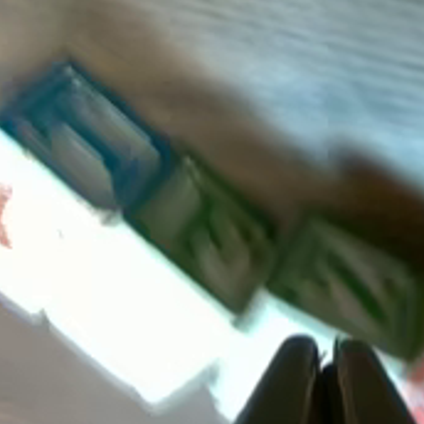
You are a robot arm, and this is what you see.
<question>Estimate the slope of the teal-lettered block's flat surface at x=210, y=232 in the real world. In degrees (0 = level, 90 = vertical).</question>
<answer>89°</answer>
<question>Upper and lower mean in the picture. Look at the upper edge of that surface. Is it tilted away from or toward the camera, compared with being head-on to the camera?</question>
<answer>Away from the camera</answer>
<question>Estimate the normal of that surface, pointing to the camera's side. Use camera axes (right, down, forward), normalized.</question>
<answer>x=0.51, y=-0.57, z=-0.64</answer>
